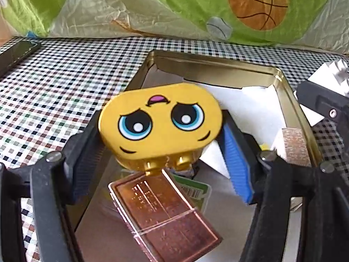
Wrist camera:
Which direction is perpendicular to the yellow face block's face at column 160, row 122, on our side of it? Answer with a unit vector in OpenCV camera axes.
[0.08, -0.35, -0.93]

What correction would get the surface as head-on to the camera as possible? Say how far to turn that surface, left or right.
turn it left by 2 deg

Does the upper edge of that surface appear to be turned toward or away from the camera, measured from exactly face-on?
away

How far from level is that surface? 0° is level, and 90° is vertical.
22 deg

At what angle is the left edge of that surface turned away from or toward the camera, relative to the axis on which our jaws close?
toward by 1 deg

